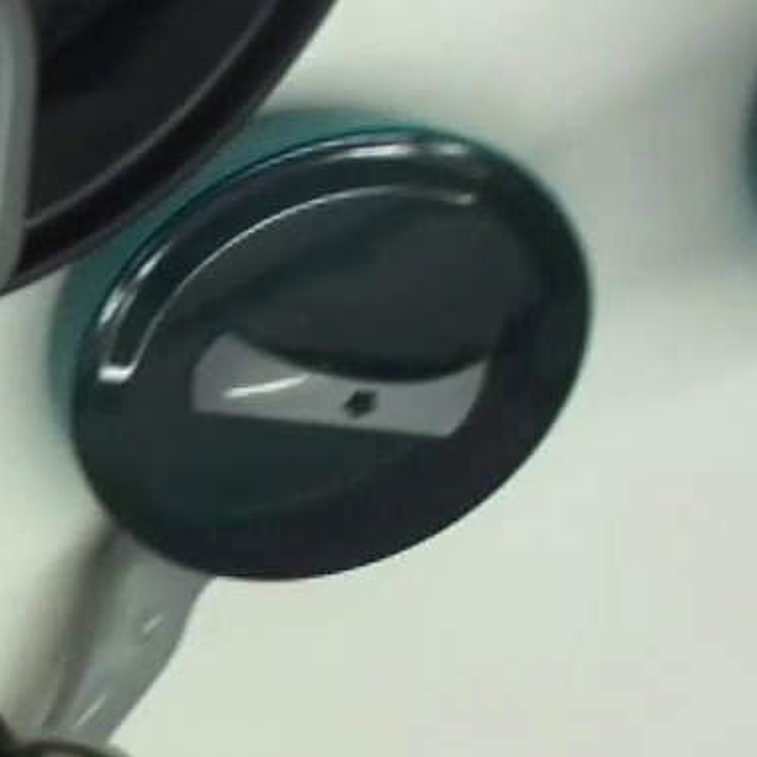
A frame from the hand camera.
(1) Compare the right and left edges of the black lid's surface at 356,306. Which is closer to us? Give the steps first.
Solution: Normal (right, down, forward): (0.46, 0.41, -0.79)
Result: Left.
